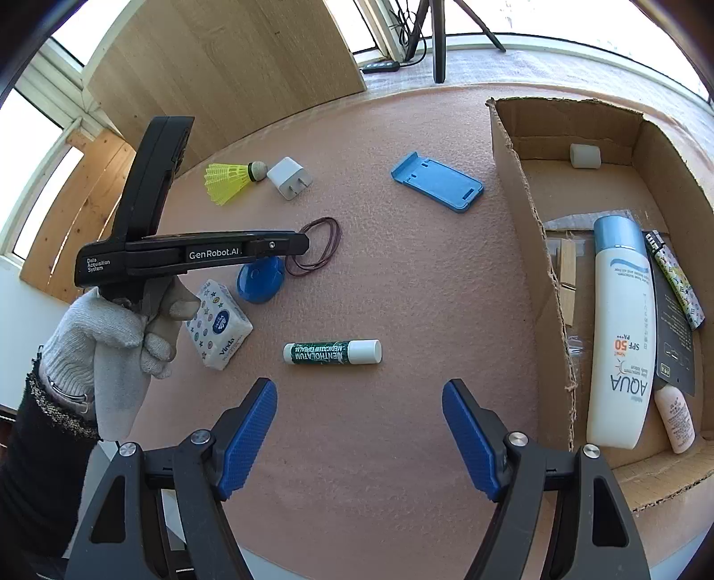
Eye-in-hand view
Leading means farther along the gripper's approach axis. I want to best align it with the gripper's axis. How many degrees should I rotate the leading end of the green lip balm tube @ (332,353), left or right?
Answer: turn it right by 72 deg
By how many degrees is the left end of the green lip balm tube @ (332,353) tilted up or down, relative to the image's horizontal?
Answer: down by 1 deg
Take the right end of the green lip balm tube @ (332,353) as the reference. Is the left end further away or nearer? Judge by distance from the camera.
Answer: further away
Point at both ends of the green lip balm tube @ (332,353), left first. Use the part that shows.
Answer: (283,354) and (382,352)
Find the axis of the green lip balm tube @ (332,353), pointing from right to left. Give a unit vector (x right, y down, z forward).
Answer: x=-0.94, y=0.11, z=0.33
